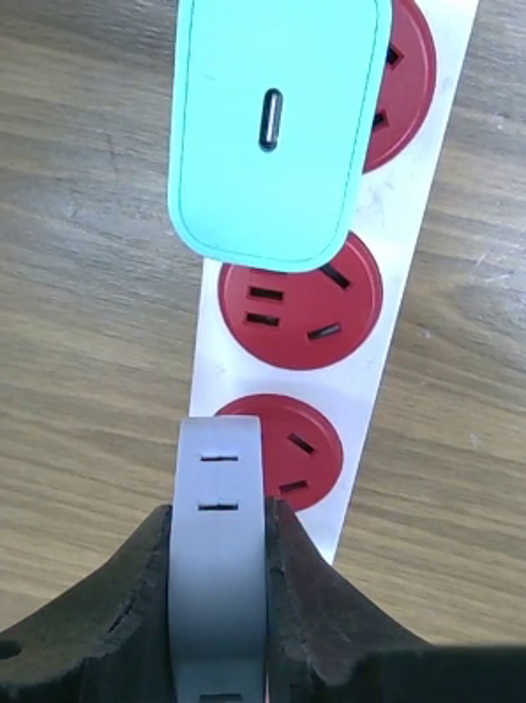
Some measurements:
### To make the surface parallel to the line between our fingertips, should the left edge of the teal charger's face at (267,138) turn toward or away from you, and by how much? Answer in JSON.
{"turn": "toward", "degrees": 9}

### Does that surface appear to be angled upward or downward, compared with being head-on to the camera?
down

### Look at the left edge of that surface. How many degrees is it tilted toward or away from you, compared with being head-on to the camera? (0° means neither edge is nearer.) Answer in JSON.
{"direction": "away", "degrees": 7}

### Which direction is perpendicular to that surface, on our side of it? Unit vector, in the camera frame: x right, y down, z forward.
(-0.13, 0.43, -0.89)

